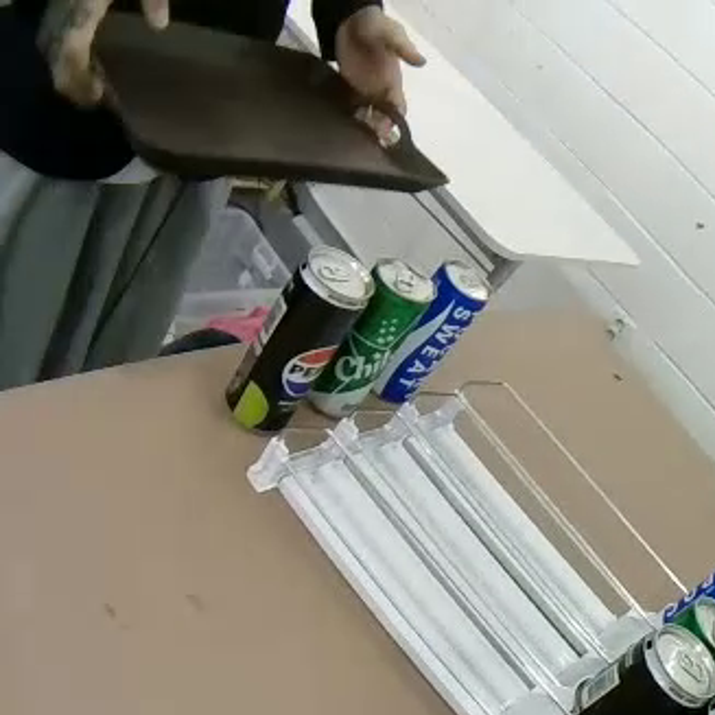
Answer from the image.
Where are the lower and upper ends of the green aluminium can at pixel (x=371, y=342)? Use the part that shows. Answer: (x=328, y=416) and (x=416, y=270)
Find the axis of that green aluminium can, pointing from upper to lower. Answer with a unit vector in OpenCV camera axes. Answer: x=-0.43, y=0.73, z=0.53
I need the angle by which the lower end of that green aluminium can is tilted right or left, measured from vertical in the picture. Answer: left by 31°
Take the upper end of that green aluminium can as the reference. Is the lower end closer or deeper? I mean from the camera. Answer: deeper
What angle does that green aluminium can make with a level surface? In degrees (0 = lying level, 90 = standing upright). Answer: 86°
